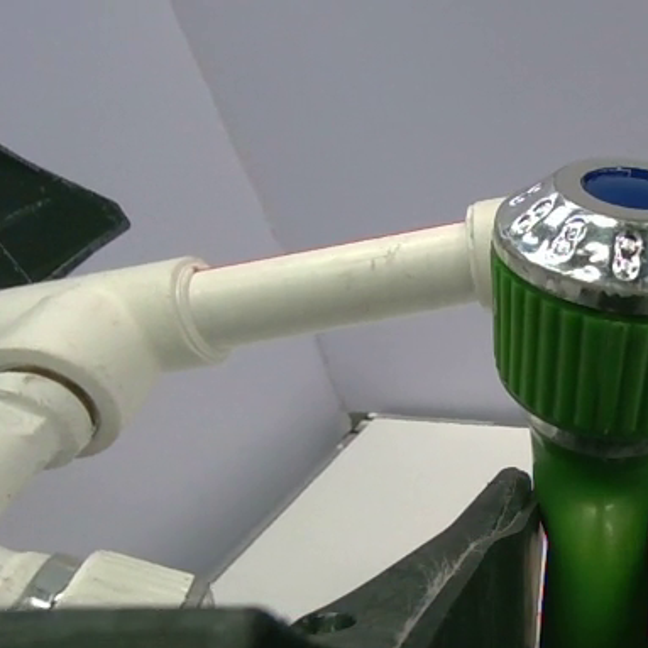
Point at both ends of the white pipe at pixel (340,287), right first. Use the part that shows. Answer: (474,262) and (191,314)
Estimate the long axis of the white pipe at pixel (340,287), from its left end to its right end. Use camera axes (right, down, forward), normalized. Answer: x=0.89, y=-0.19, z=-0.41
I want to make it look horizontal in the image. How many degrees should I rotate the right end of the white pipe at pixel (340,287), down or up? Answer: turn it 11° down
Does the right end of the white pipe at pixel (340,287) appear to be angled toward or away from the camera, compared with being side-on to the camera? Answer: toward the camera
